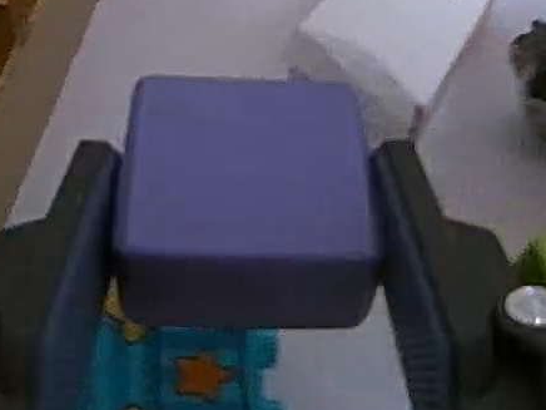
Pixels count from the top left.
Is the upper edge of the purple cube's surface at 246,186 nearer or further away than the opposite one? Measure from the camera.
Further away.
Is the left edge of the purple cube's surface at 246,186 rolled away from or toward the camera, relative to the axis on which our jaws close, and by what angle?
0°.
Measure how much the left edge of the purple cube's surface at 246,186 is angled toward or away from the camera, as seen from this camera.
1° toward.
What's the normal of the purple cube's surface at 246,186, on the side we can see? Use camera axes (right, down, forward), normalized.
(0.04, -0.58, -0.81)
